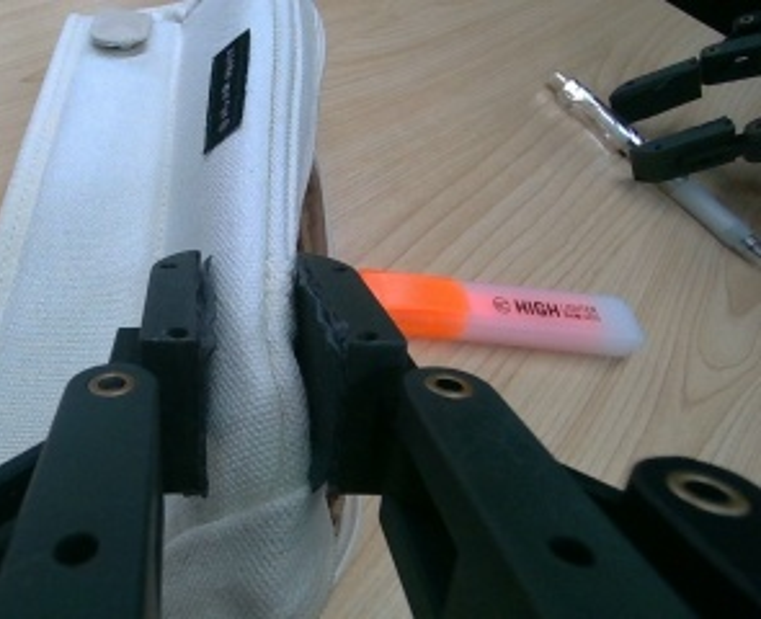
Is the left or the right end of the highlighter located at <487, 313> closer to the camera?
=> The left end
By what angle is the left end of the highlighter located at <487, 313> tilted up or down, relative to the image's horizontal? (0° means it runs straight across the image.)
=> 8° up
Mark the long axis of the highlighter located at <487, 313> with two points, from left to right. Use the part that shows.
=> <358, 295> and <644, 334>
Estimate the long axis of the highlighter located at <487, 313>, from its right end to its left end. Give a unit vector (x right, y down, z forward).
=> (-0.90, -0.12, -0.42)
